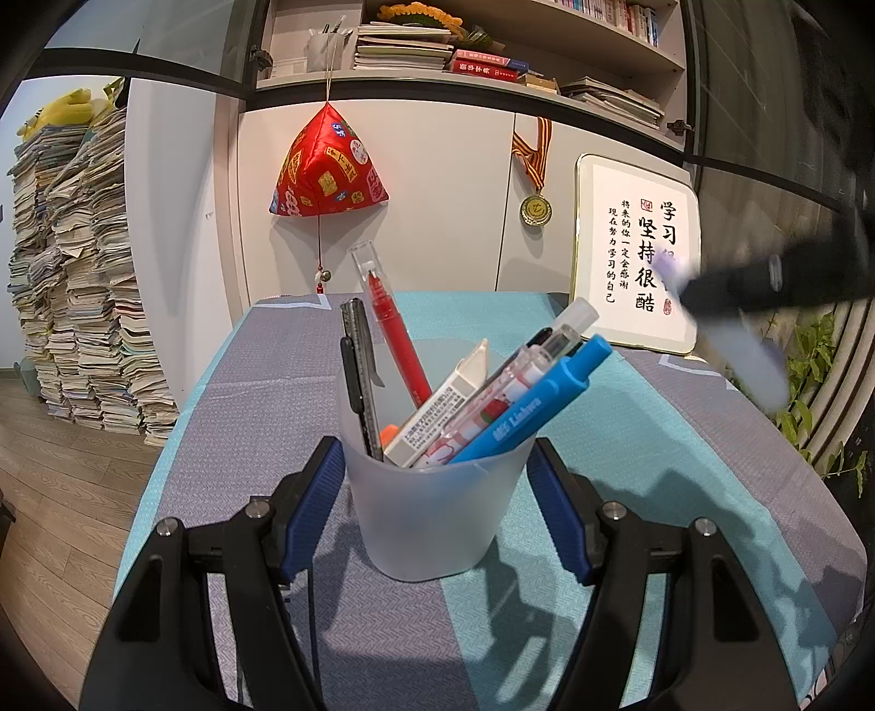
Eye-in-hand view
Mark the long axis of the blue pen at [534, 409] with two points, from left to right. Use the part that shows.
[456, 469] and [608, 343]
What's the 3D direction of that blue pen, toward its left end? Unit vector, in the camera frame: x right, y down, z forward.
x=-0.64, y=0.66, z=0.40
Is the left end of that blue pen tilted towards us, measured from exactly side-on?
no
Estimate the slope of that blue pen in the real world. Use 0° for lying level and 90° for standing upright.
54 degrees
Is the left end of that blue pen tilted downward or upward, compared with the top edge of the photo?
down
